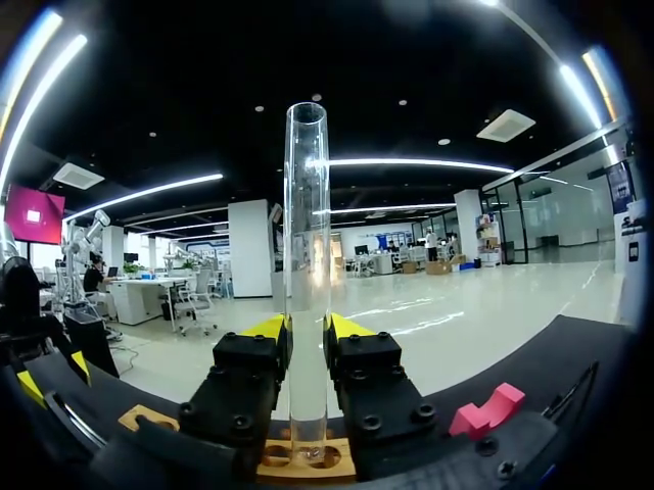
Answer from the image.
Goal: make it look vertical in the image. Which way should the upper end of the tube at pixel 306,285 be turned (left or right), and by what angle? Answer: 0 degrees
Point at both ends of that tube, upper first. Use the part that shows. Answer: 307,102 and 309,463
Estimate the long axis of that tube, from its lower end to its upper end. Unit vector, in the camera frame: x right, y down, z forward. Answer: x=-0.01, y=-1.00, z=0.09
